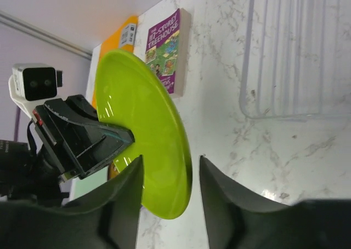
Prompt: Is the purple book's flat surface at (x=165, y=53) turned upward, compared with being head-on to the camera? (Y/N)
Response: Y

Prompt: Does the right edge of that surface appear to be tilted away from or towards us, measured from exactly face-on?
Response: towards

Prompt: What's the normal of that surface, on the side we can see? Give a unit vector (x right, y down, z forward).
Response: [-0.73, -0.18, -0.66]

